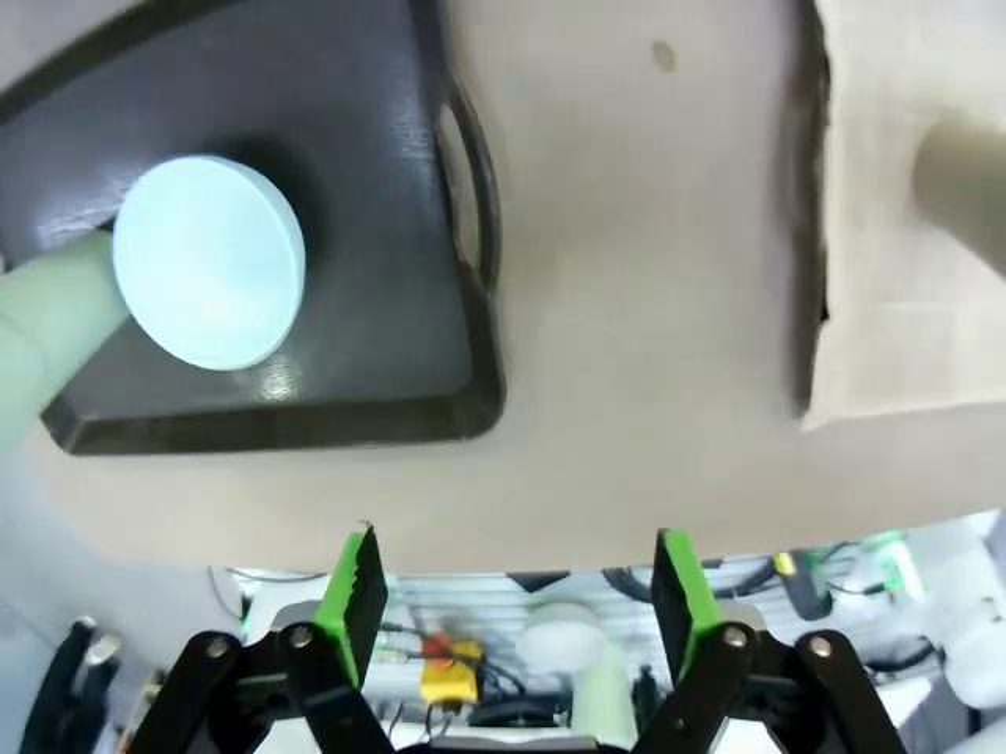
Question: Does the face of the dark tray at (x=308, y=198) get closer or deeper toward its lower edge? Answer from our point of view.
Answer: deeper

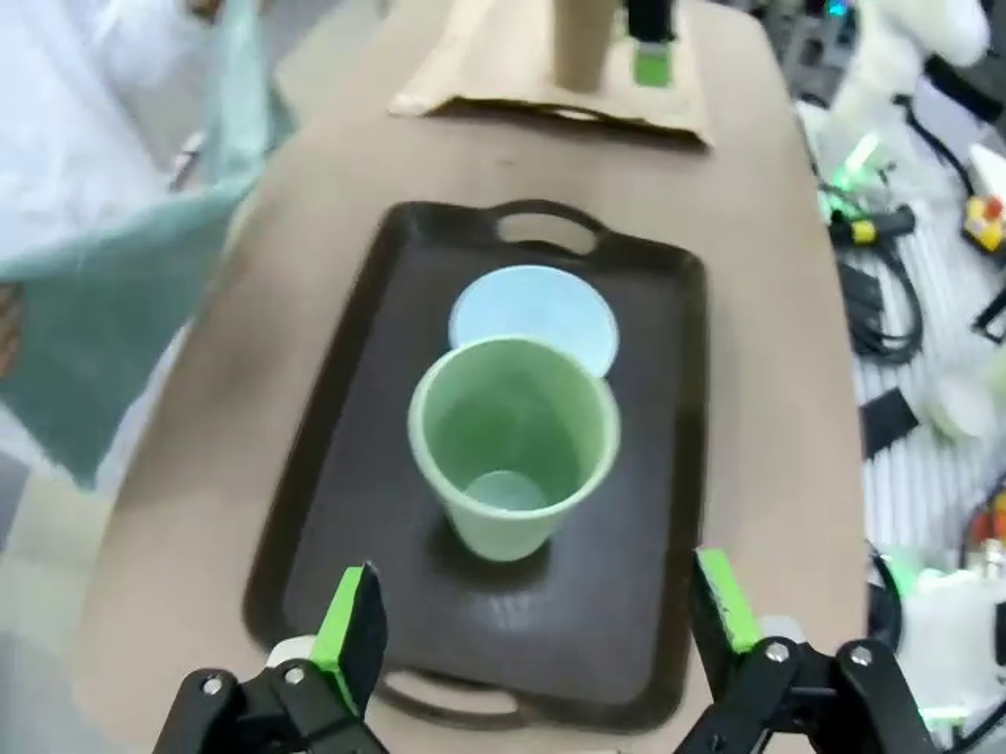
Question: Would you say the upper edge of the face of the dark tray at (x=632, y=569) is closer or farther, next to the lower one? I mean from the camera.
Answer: farther

